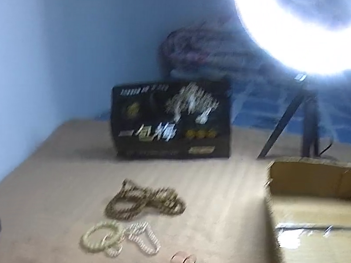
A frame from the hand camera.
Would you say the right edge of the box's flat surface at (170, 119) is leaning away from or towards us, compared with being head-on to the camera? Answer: Towards us
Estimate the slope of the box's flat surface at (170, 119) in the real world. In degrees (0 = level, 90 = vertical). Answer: 67 degrees
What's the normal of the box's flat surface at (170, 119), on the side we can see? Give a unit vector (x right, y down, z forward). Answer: x=-0.15, y=0.01, z=-0.99
